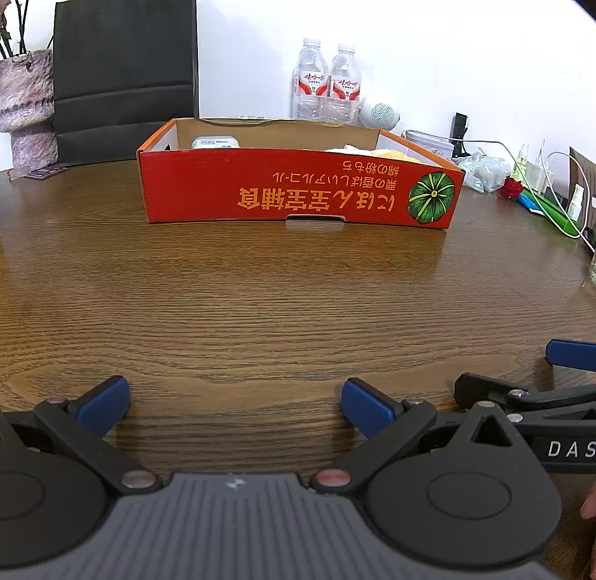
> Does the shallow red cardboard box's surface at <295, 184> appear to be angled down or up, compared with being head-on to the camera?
down
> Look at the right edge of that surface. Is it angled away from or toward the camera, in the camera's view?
away
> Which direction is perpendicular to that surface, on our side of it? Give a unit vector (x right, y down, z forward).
[0.18, 0.64, -0.75]
